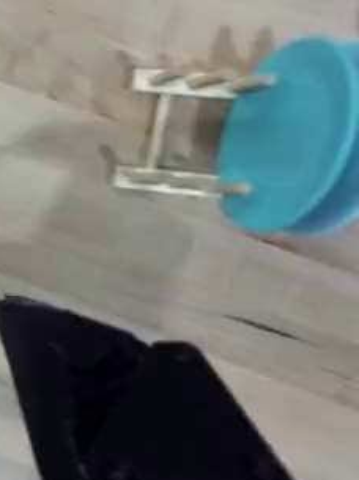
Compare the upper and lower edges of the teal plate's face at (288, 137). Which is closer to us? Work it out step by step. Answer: Normal (right, down, forward): (-0.88, -0.11, -0.46)
Result: The lower edge
